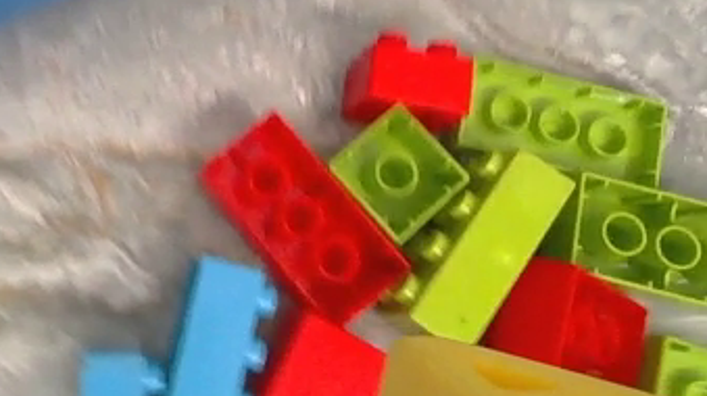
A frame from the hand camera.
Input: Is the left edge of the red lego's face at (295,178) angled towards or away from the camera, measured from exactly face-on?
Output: Towards
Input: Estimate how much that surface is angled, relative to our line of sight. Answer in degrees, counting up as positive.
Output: 4
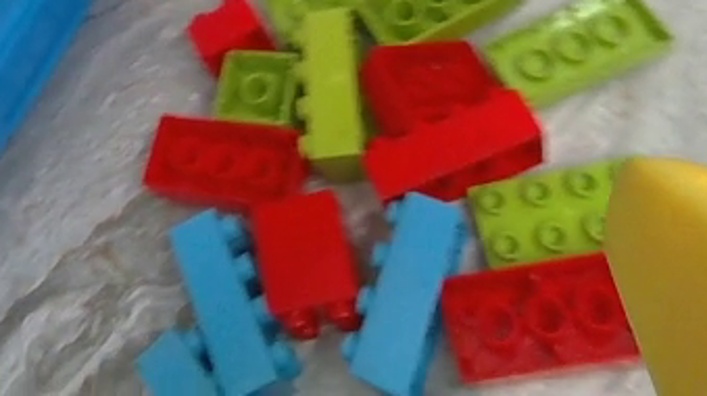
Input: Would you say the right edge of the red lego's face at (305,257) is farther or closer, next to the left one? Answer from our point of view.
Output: Closer
